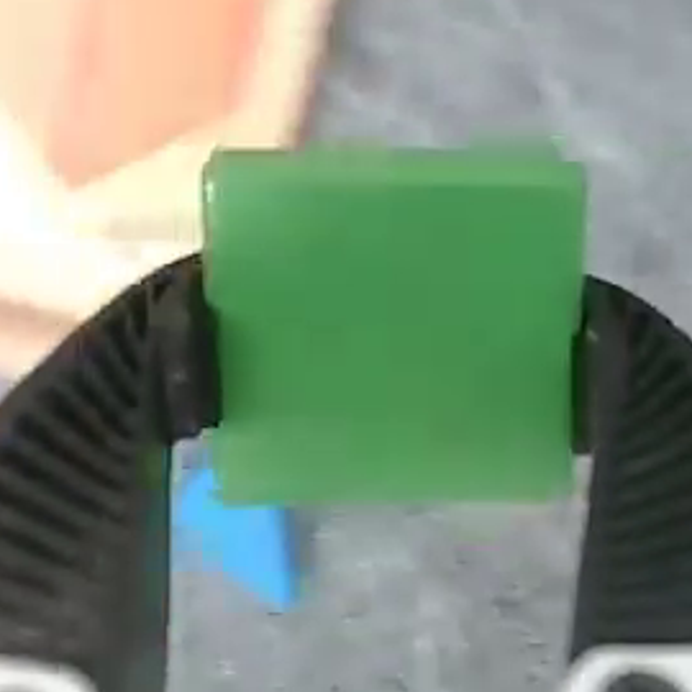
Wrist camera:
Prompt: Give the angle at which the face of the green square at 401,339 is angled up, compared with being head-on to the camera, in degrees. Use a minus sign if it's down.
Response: -26

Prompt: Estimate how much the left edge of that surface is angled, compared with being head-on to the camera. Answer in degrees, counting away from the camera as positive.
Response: 2

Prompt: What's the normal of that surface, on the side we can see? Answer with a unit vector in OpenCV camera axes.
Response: x=-0.07, y=0.44, z=-0.90

